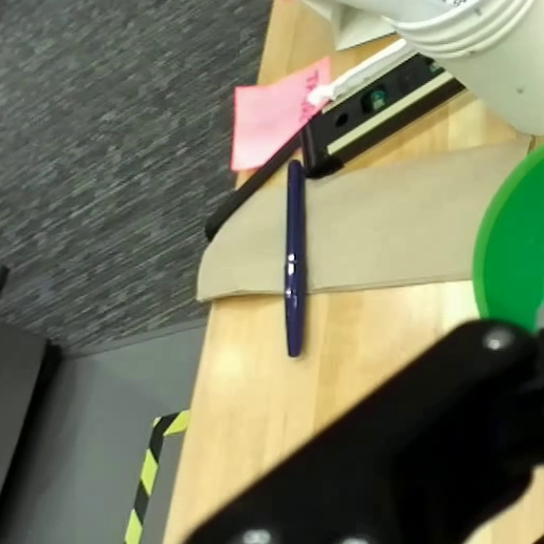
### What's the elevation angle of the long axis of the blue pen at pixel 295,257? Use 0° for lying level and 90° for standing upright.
0°

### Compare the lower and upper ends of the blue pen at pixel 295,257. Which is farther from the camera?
Upper

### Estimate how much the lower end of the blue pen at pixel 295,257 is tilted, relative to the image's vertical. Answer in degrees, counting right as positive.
-1

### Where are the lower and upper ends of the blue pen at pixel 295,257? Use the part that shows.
294,356 and 296,160

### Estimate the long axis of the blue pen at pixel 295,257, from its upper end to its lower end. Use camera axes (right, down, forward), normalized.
x=-0.01, y=0.85, z=-0.53

